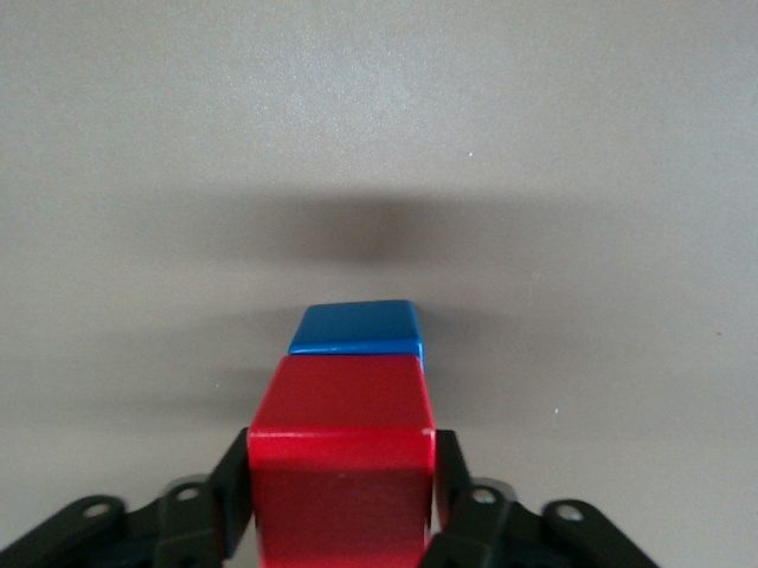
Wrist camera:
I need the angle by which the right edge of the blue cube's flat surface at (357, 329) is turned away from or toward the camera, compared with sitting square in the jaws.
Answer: 2 deg toward
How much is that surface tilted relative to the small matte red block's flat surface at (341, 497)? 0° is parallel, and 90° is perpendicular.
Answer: 84 deg
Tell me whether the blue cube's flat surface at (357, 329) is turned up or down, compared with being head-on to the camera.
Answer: up
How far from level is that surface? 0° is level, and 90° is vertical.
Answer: 87 deg
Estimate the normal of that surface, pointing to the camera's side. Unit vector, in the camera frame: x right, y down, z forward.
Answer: [-0.05, -0.95, -0.32]
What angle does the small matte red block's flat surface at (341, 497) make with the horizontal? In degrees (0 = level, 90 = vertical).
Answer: 4 deg
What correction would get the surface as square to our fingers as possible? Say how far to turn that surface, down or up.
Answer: turn it 7 deg up
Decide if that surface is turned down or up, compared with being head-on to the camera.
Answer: down
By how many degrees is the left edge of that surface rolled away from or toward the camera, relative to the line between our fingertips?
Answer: 2 deg away
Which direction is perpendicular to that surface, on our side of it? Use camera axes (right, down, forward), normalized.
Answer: [-0.03, 0.23, -0.97]
